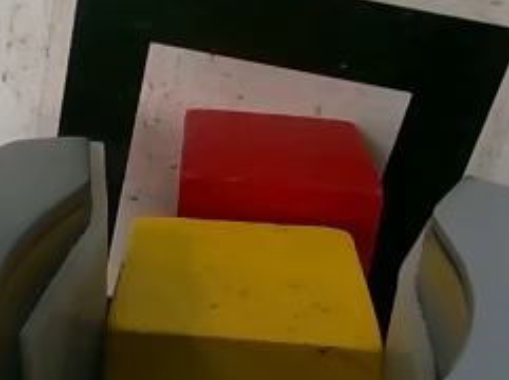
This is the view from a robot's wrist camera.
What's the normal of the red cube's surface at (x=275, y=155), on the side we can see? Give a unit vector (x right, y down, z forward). (0.13, -0.89, -0.43)
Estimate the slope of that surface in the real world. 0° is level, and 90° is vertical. 88 deg
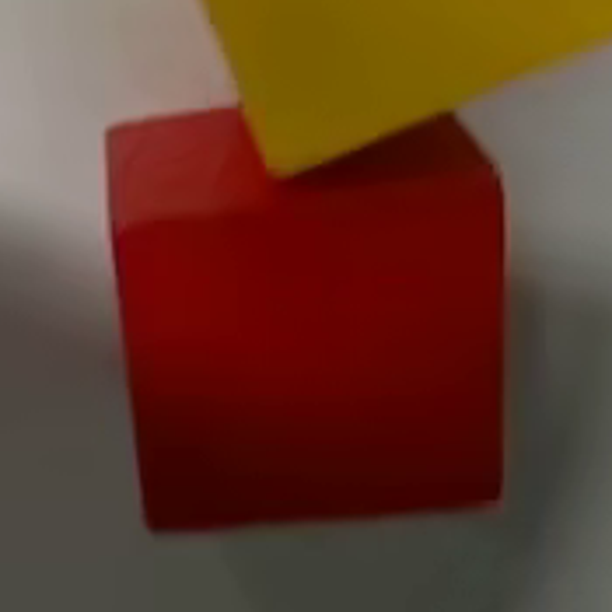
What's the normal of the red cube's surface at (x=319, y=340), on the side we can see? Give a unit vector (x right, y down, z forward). (0.14, 0.36, -0.92)
